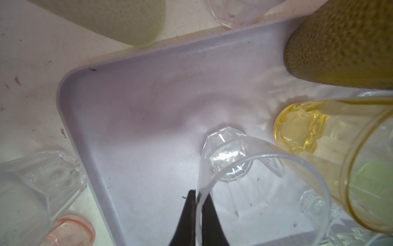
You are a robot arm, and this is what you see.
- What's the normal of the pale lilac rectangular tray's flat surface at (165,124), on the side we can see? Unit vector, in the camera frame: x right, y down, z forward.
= (0.06, 0.22, -0.97)
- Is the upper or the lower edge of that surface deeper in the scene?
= The lower edge.
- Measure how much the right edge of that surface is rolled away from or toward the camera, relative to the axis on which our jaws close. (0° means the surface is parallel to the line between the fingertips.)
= Away from the camera by 3°.
